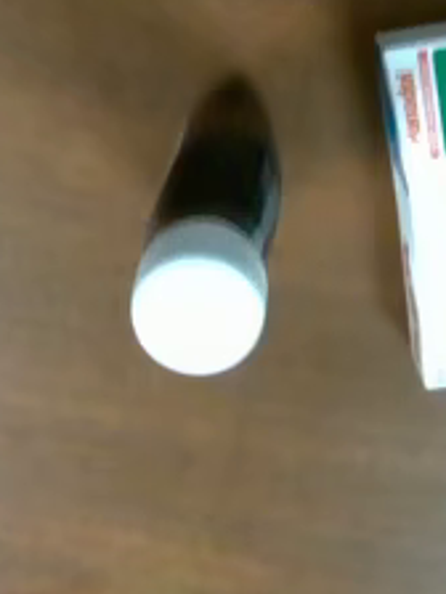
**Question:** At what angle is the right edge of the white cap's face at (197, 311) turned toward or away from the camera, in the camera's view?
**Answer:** Toward the camera by 3 degrees.

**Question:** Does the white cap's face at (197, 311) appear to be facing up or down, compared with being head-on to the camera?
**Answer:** Down.

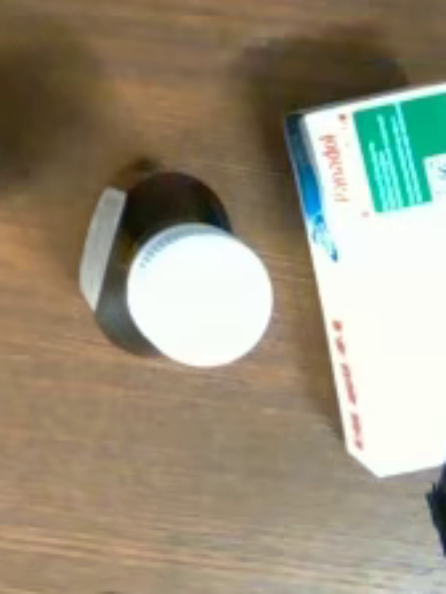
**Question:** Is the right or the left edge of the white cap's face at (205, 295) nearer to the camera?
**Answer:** The left edge.

